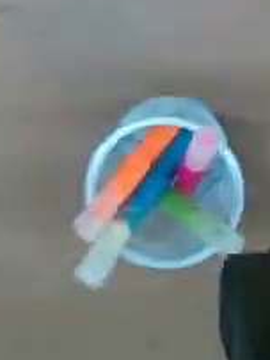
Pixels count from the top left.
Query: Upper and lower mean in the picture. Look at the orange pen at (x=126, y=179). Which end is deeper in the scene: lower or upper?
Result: the upper end
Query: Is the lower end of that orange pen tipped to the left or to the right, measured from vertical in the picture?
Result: to the left
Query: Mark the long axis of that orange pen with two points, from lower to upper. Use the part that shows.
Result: (x=81, y=237) and (x=170, y=123)
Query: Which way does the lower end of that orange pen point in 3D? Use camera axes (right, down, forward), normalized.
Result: (-0.61, 0.77, -0.17)
